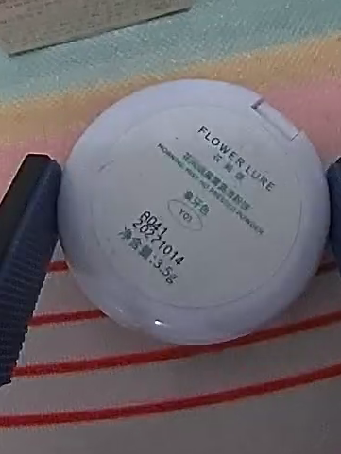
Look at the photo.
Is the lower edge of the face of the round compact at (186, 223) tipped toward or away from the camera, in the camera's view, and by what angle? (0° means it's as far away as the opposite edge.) 1 degree away
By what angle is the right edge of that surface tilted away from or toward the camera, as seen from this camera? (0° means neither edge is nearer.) 4 degrees toward
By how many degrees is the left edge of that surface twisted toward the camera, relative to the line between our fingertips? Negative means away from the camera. -5
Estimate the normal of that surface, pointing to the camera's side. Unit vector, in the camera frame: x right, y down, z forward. (-0.10, 0.03, -0.99)
